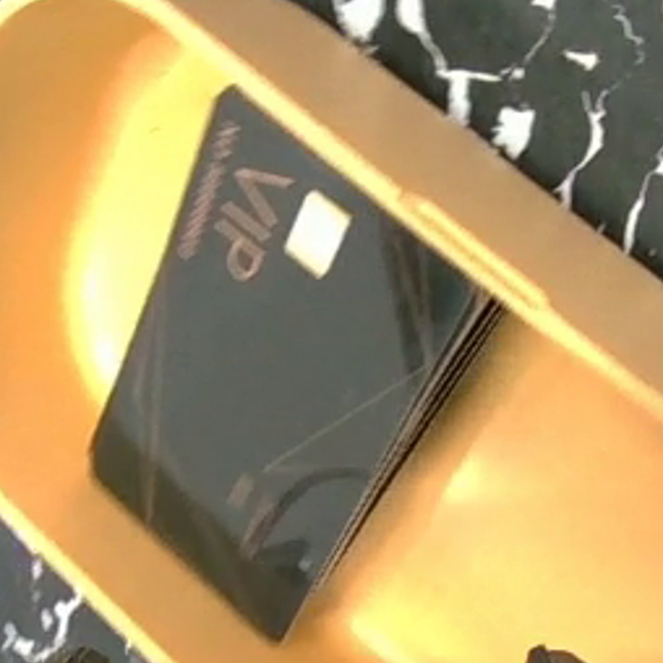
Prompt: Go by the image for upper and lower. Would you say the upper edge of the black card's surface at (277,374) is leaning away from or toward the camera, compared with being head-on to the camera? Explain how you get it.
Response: Normal (right, down, forward): (-0.56, 0.21, -0.80)
Result: Toward.

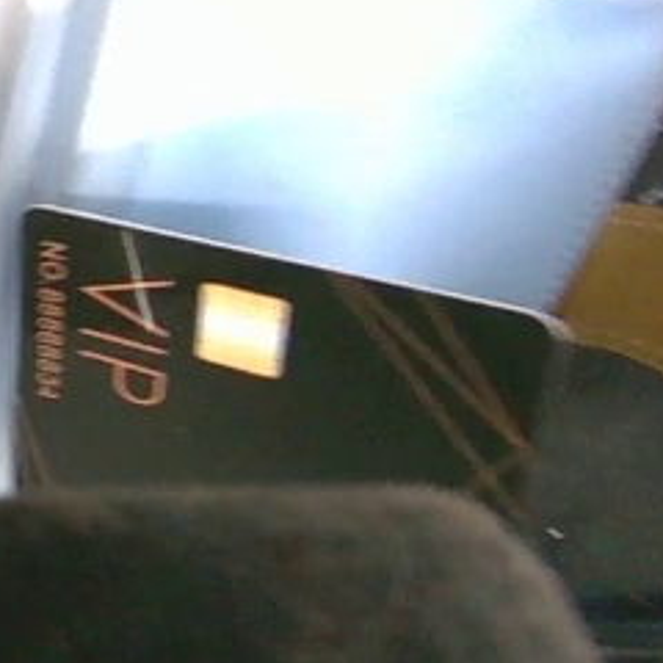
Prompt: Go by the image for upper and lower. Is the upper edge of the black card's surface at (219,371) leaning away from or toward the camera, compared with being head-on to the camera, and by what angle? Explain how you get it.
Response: Normal (right, down, forward): (-0.23, 0.43, -0.87)
Result: 29° toward.

